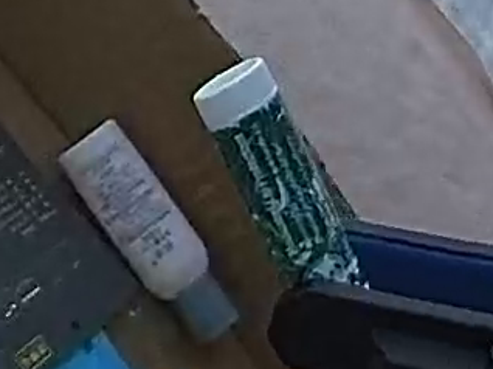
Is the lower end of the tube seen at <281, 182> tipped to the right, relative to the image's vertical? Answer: Yes
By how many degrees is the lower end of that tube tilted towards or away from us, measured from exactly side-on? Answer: 14 degrees away from us
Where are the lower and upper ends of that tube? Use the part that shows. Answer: <333, 296> and <225, 69>
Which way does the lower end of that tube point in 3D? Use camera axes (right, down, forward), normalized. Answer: (0.46, 0.86, 0.22)
